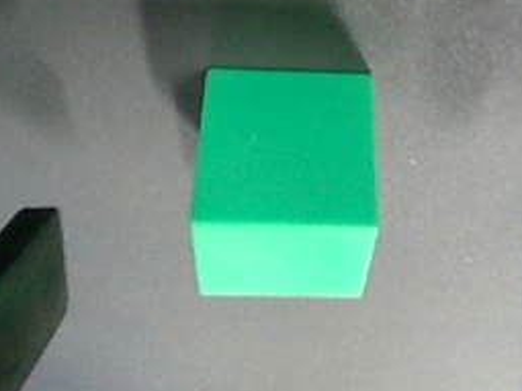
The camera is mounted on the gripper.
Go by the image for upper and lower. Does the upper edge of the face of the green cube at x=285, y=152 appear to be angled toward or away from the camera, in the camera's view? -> Away from the camera.
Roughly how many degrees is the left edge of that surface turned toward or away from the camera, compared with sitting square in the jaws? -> 5° toward the camera.
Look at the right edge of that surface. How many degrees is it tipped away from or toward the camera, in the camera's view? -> 0°.
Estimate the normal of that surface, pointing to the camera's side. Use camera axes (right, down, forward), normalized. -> [-0.02, -0.43, -0.90]
